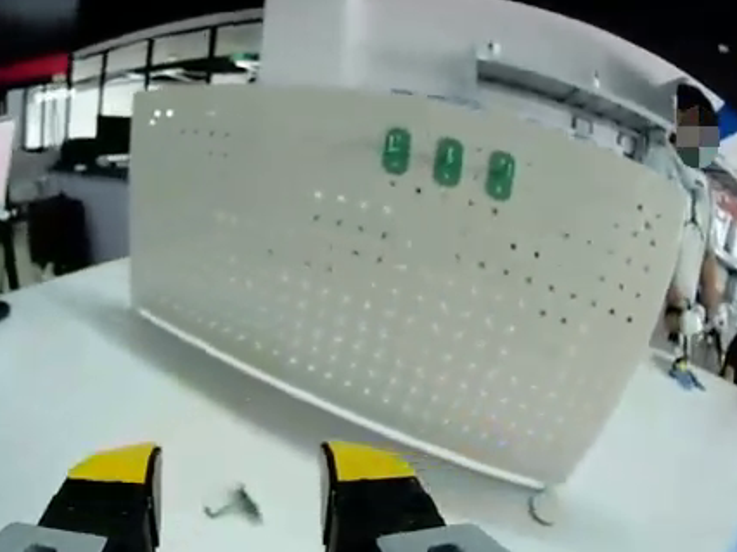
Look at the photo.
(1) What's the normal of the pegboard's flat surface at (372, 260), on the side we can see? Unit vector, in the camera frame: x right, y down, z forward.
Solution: [-0.29, 0.25, -0.92]
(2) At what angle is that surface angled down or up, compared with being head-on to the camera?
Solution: Down by 13°
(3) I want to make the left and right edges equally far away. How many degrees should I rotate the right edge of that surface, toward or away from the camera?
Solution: Turn it away from the camera by 16°
